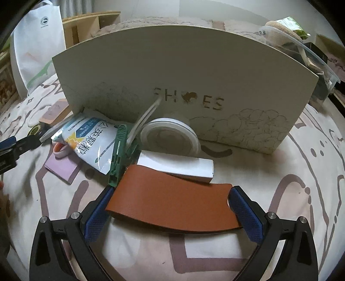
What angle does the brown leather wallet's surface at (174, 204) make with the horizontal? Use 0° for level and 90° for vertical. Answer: 14 degrees.
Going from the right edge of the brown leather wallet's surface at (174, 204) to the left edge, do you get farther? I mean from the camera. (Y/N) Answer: N
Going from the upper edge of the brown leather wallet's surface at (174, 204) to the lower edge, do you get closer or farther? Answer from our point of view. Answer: Closer.
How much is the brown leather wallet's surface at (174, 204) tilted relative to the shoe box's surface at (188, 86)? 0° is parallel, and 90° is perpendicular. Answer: 83 degrees.
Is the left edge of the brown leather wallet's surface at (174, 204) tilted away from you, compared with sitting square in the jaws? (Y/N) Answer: N
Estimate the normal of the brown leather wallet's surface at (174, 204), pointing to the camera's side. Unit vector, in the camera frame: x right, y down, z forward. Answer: x=0.27, y=-0.70, z=-0.67
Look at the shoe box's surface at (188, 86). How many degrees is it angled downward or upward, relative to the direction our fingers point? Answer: 36 degrees downward.
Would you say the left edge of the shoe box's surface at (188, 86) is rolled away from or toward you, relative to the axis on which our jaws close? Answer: Away from me.
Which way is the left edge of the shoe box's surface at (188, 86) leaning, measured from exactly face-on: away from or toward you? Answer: Away from me.
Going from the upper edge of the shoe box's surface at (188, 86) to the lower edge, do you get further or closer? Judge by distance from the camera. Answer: Further.
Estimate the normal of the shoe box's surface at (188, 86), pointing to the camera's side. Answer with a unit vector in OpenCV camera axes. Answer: x=-0.23, y=0.72, z=-0.66
